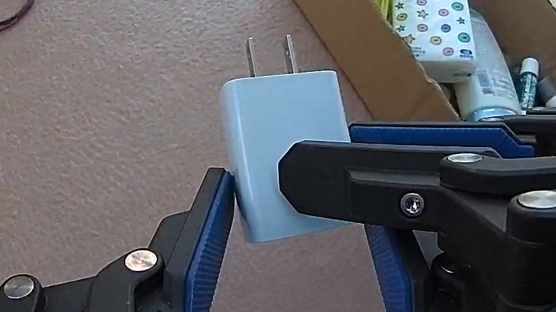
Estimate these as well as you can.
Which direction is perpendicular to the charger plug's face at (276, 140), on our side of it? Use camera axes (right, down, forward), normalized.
(0.13, -0.10, -0.99)
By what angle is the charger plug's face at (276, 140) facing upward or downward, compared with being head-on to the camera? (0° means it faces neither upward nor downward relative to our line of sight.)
8° up.
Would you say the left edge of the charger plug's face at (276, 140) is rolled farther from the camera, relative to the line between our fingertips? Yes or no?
No.
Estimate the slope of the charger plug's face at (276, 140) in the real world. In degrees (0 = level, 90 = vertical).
19°.
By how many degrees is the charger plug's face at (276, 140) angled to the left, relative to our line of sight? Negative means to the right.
-7
